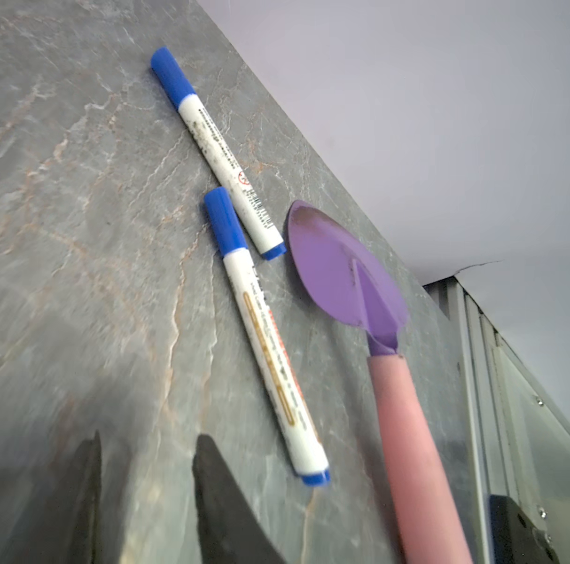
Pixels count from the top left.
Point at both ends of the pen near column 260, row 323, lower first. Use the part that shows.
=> column 318, row 485 and column 212, row 190
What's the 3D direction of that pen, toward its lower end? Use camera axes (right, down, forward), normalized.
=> [0.35, 0.93, -0.10]
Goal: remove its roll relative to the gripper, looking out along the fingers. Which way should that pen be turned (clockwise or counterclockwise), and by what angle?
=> turn it 21° clockwise
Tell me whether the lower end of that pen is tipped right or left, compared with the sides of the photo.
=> right
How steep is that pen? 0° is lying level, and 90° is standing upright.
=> 1°
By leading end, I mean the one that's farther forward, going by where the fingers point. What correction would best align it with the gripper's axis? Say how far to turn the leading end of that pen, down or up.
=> turn it 48° down
